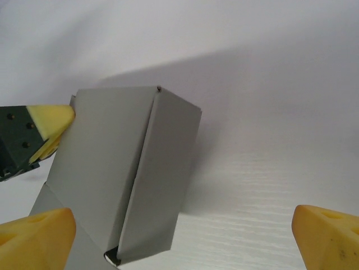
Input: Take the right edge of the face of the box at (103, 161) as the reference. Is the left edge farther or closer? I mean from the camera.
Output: Farther
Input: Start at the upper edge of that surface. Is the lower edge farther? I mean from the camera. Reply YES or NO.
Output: NO
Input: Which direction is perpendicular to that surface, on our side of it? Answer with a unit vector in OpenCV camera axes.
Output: (-0.66, -0.24, -0.71)
